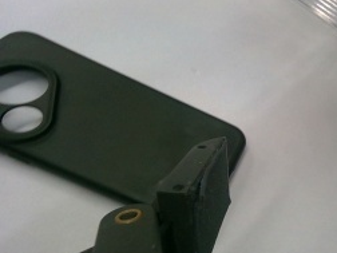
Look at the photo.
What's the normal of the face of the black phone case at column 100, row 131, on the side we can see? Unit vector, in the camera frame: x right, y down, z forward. (0.00, -0.57, -0.82)
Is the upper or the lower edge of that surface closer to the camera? Lower
